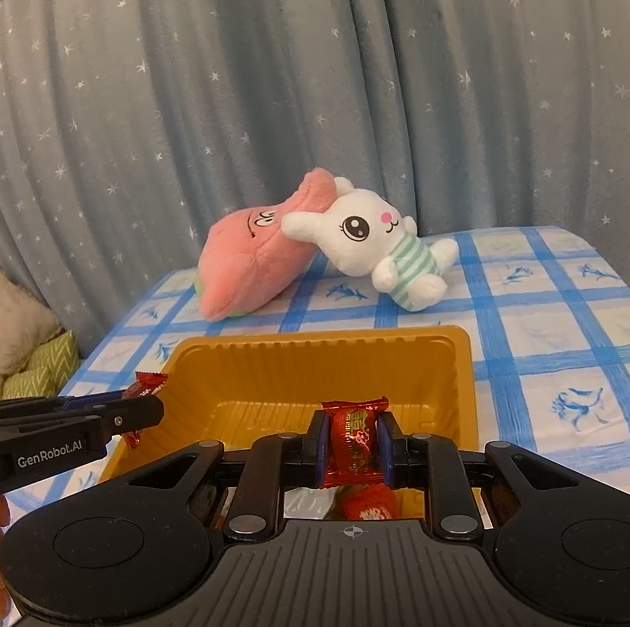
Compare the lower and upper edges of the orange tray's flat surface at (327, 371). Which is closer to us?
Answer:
Upper.
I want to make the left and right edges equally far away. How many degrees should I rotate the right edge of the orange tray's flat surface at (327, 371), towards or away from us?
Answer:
Turn it 18 degrees away from us.
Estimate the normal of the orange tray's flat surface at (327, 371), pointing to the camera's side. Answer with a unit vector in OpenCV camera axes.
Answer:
[-0.30, 0.41, -0.86]
